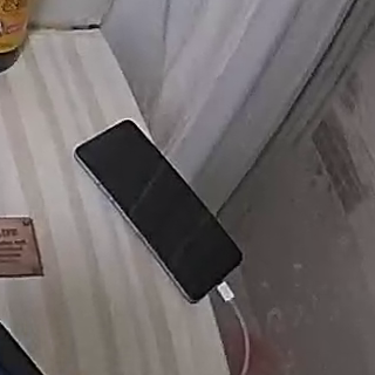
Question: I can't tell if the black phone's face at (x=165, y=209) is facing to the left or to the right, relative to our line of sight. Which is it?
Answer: to the right

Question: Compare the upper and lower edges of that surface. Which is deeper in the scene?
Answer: the upper edge

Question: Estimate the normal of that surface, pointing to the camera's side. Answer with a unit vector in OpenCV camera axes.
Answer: (0.44, -0.57, -0.69)

